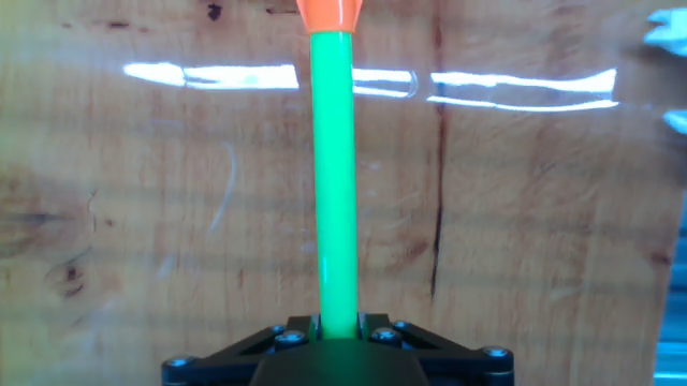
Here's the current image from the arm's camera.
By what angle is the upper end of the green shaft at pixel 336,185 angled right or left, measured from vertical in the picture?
2° left

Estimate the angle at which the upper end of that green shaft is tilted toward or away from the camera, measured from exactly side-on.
5° toward the camera

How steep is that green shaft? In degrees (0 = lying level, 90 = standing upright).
4°

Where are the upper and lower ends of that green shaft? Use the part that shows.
332,32 and 341,337

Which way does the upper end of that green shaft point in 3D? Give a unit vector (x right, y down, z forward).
[-0.03, -0.99, -0.10]

